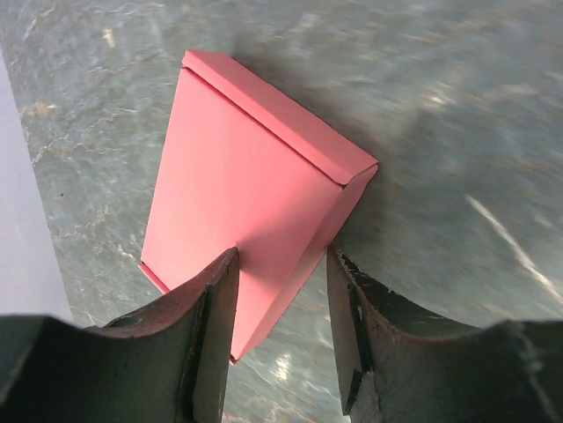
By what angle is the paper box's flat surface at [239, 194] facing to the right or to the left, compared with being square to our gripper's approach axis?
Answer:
to the left by 40 degrees
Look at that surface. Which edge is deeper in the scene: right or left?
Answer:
the left edge
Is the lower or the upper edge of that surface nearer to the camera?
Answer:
the upper edge
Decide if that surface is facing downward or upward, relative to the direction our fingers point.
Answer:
upward
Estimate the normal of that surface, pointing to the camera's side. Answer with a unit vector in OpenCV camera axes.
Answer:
(-0.61, 0.29, -0.74)
